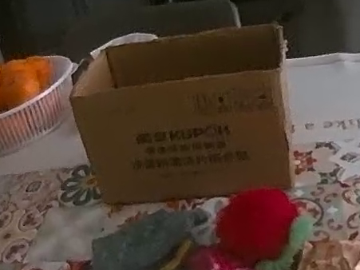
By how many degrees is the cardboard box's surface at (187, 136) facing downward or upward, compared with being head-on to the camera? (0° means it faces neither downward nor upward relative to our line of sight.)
down by 33°
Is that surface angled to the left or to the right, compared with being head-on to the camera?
left
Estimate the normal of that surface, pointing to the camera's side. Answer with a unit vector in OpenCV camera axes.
x=-0.16, y=0.54, z=-0.83
